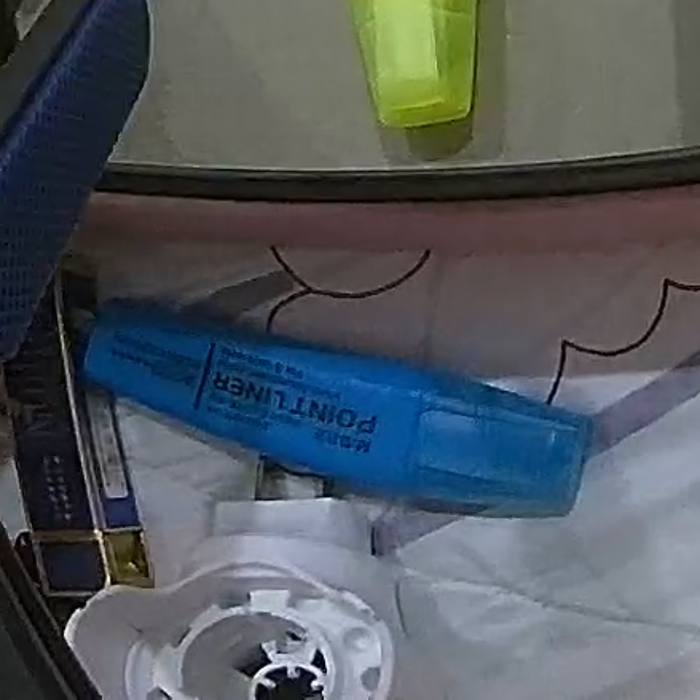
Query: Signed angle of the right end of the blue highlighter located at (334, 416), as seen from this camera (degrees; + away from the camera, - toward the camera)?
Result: -25
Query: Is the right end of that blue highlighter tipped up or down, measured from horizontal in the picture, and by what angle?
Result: down by 17°
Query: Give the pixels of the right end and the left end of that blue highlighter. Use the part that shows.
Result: (589, 477) and (88, 324)
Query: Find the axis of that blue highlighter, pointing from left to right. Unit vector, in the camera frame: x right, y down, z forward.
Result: x=0.88, y=0.25, z=-0.40
